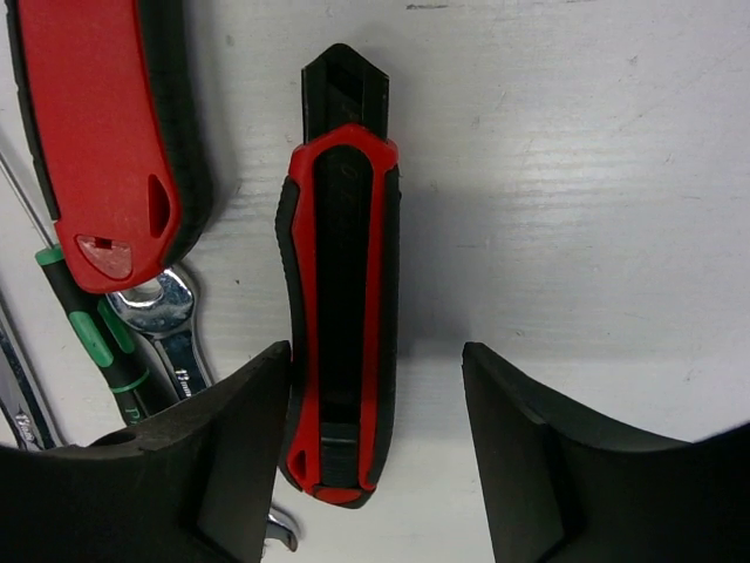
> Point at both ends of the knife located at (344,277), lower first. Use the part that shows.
(339,508) and (349,44)
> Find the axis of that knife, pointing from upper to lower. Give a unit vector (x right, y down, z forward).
x=-0.05, y=0.91, z=0.41
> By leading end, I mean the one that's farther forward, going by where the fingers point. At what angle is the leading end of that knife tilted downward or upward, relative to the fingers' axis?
up by 66°
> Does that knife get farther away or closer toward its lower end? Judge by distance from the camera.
farther away
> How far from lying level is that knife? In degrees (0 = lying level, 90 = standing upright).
5°
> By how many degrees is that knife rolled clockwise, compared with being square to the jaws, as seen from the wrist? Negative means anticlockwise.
4
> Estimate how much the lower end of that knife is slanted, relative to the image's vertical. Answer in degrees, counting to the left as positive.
1
